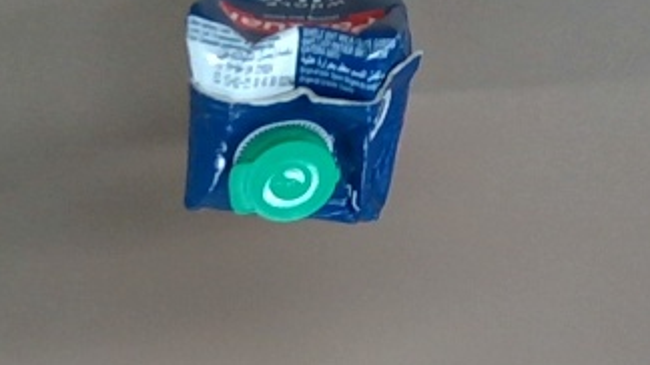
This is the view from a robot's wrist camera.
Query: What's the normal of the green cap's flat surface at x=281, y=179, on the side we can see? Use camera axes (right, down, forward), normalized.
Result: x=0.20, y=0.49, z=-0.85
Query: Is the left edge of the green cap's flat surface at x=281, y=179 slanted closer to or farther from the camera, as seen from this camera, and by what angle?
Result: 11° closer to the camera.
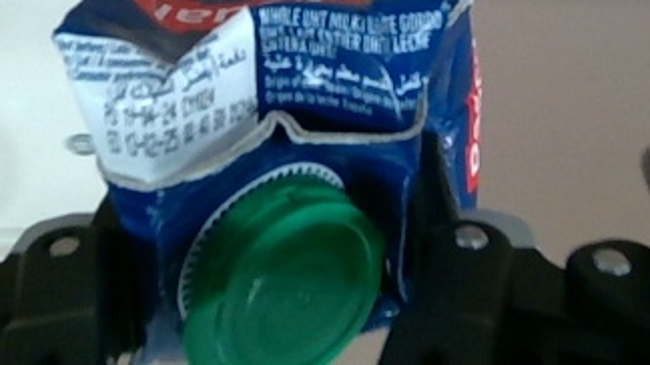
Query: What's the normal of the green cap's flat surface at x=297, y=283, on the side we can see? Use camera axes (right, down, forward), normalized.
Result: x=0.31, y=0.51, z=-0.80
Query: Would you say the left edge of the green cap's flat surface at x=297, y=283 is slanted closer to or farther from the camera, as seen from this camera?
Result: Closer to the camera.
